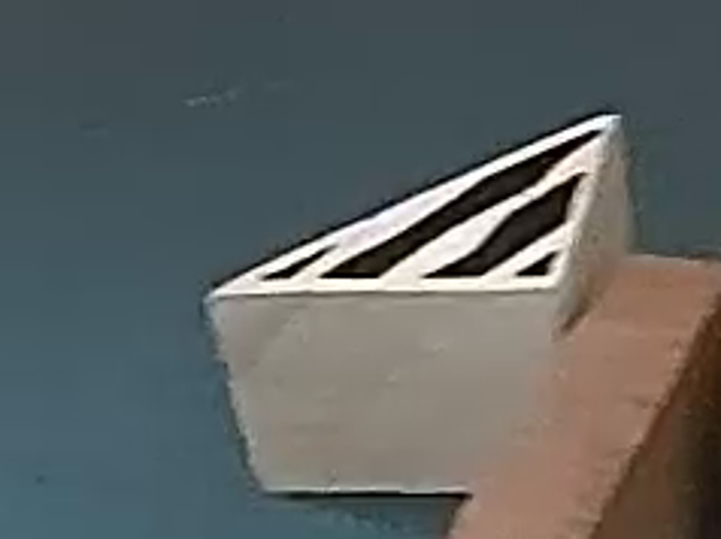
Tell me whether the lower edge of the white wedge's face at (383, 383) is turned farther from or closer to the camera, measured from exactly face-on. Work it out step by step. Normal (right, down, forward): x=-0.31, y=0.52, z=-0.80
Result: Farther.
